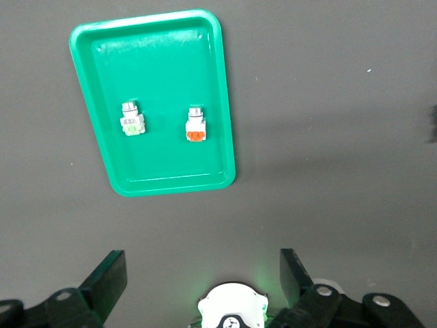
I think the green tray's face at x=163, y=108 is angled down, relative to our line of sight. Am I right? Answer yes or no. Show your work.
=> Normal (right, down, forward): x=-0.02, y=0.38, z=-0.92
Result: Yes.
